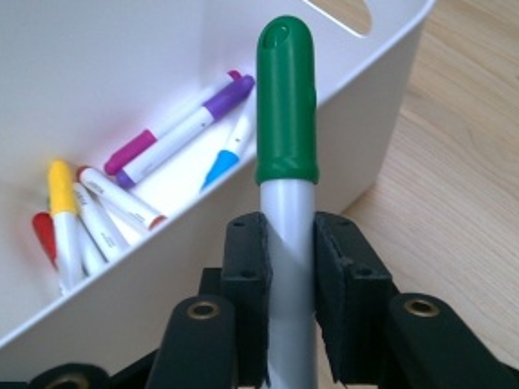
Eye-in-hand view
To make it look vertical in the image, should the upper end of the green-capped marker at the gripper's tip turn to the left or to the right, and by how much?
turn it right by 1 degree

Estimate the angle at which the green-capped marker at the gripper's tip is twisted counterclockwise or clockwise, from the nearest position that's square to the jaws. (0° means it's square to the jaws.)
0 degrees

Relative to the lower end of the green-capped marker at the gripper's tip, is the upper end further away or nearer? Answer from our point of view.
further away

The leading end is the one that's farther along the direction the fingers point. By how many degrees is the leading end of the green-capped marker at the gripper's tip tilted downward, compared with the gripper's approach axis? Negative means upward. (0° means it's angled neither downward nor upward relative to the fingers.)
-64

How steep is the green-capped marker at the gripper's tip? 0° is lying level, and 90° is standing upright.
15 degrees

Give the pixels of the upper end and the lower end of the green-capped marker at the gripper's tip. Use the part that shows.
(x=285, y=16) and (x=287, y=183)

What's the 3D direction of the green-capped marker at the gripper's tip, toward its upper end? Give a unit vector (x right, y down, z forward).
[0.00, -0.98, 0.19]

